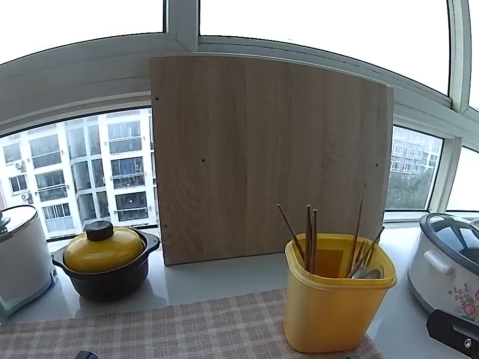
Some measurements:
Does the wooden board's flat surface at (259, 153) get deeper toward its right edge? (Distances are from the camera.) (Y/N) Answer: Y
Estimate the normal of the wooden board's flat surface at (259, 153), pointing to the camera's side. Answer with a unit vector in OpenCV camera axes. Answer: x=0.29, y=0.16, z=-0.94
